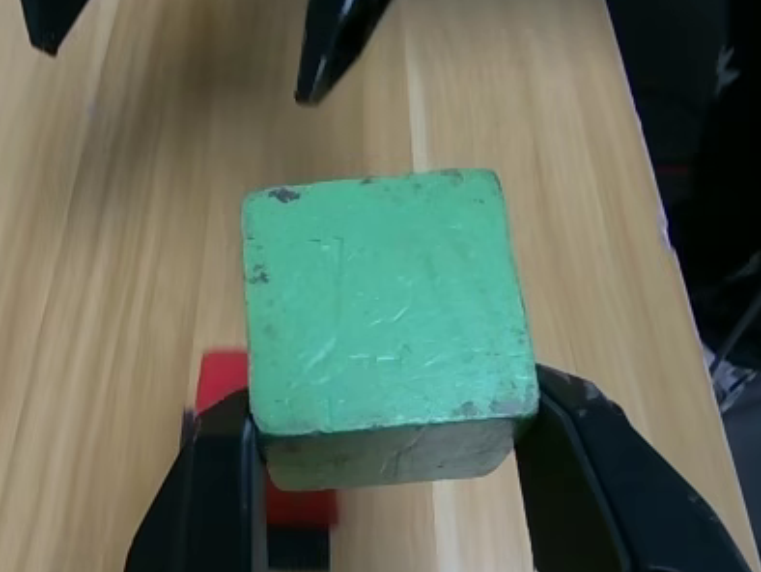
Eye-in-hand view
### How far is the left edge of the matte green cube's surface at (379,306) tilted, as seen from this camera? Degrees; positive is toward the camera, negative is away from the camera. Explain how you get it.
Normal (right, down, forward): (0.02, -0.45, -0.90)
Result: 1

